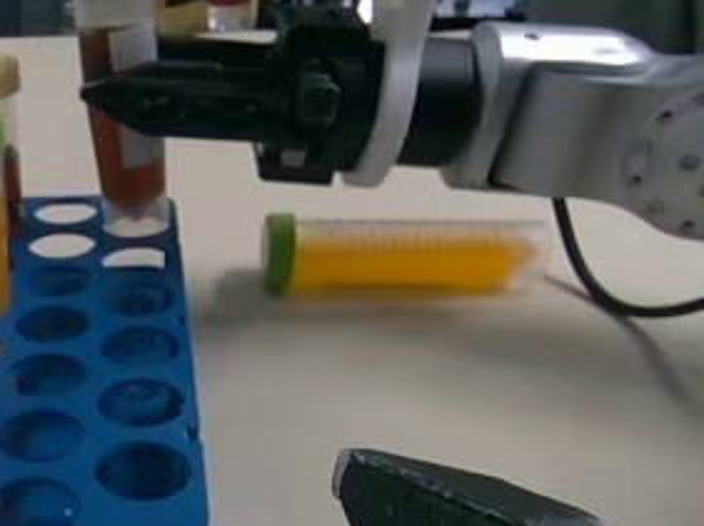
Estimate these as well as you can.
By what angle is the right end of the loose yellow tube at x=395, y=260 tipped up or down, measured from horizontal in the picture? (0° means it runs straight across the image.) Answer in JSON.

{"direction": "none", "degrees": 0}

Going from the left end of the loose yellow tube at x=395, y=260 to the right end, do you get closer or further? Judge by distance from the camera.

further

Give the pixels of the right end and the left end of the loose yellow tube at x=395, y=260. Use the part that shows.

x=541, y=260 and x=263, y=260

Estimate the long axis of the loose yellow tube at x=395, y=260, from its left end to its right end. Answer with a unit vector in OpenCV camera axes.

x=0.99, y=0.03, z=0.17

